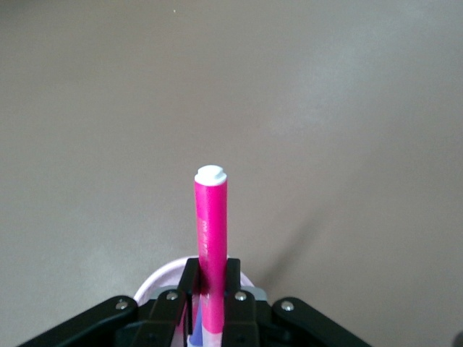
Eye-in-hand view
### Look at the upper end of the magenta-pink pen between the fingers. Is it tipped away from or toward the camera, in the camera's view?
toward the camera

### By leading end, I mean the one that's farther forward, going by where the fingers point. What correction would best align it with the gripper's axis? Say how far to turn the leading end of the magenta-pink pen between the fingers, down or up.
turn it 75 degrees up

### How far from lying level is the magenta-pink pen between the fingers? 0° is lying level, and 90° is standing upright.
44 degrees

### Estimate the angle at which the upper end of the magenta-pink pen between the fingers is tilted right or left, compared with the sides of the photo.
2 degrees left

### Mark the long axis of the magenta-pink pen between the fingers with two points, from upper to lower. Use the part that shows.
(208,165) and (215,346)

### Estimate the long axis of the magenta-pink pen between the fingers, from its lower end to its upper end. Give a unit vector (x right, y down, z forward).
[0.00, -0.93, -0.36]

